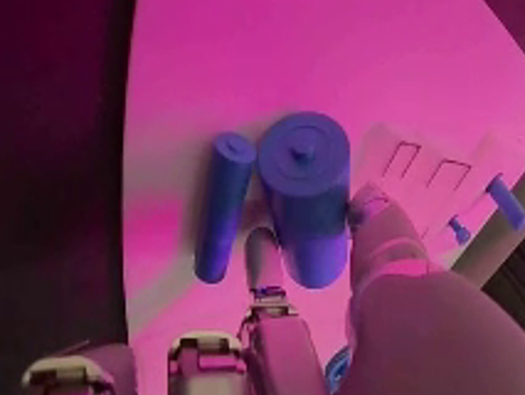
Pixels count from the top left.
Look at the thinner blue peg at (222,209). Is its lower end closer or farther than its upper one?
Farther
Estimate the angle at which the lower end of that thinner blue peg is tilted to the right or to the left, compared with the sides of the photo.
11 degrees left
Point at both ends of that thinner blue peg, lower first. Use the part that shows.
(208,283) and (238,134)
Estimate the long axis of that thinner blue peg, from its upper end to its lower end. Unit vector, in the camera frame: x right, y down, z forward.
(-0.27, 0.78, 0.56)
